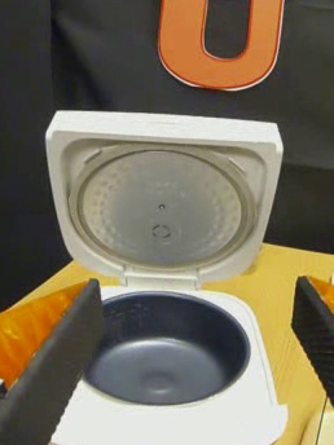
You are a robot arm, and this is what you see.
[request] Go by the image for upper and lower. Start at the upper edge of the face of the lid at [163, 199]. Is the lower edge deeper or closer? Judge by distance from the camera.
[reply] Deeper
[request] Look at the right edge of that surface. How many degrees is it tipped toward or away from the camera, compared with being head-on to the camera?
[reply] Toward by 4 deg
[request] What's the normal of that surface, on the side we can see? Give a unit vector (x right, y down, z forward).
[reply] [-0.05, 0.71, -0.70]
